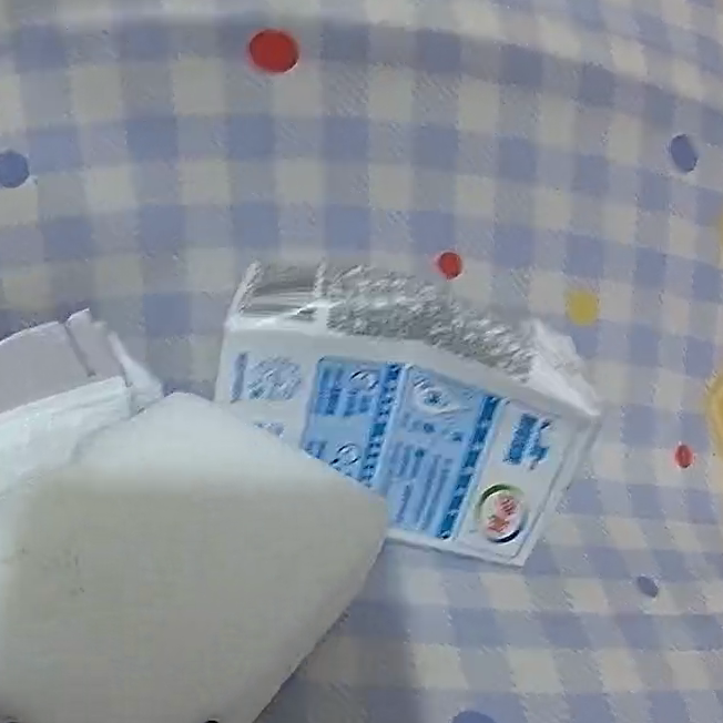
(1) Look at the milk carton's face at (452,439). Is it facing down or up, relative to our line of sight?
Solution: down
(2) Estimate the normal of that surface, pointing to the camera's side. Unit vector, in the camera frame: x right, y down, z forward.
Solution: x=-0.05, y=0.40, z=-0.91
